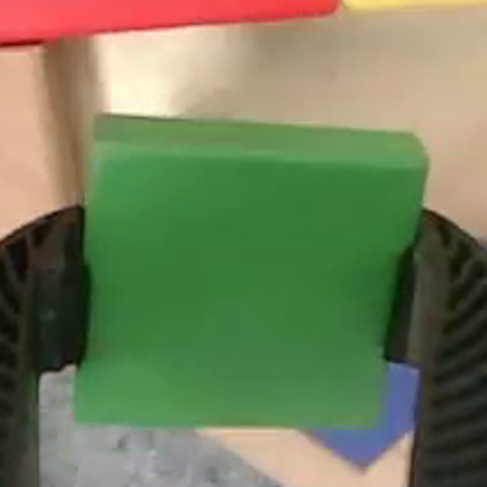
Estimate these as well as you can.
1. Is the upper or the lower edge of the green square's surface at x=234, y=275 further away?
lower
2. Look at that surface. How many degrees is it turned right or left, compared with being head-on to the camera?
right by 3°
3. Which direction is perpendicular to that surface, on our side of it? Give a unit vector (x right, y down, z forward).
(0.05, 0.53, -0.85)
